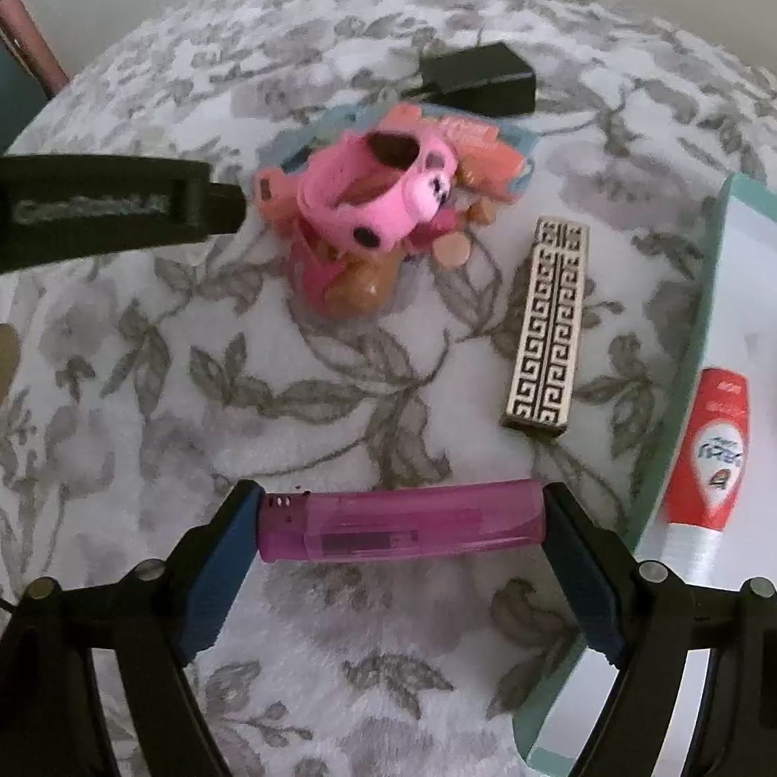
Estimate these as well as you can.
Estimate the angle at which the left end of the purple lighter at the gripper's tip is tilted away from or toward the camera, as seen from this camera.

0 degrees

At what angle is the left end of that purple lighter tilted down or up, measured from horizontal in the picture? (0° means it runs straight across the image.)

down by 3 degrees

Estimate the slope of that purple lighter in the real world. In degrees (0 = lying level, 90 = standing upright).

8 degrees

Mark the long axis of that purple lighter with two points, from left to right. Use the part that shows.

(x=257, y=525) and (x=546, y=512)

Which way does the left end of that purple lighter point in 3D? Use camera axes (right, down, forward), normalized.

[-1.00, 0.04, 0.01]

